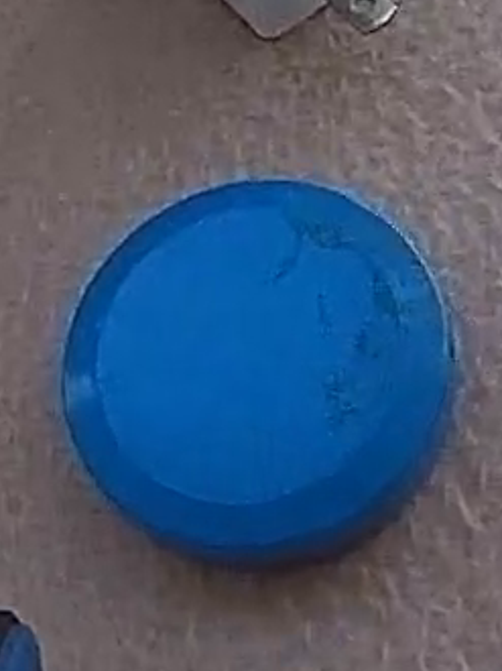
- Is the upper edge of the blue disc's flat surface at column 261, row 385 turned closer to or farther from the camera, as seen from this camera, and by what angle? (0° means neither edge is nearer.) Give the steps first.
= Normal (right, down, forward): [-0.22, -0.36, -0.91]
Result: farther from the camera by 19°
